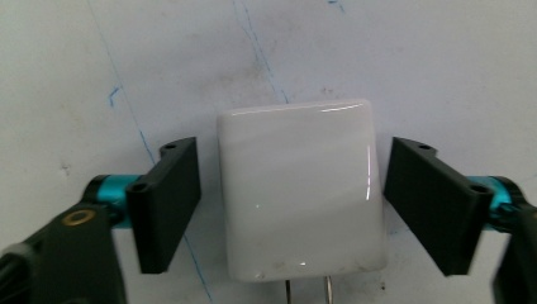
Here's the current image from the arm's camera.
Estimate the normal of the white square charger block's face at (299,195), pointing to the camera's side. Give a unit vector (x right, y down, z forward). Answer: [0.01, -0.08, -1.00]
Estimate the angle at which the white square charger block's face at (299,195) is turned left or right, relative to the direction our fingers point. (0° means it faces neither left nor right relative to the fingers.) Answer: 0 degrees.
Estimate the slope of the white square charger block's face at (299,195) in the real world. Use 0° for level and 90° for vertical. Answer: 1 degree.
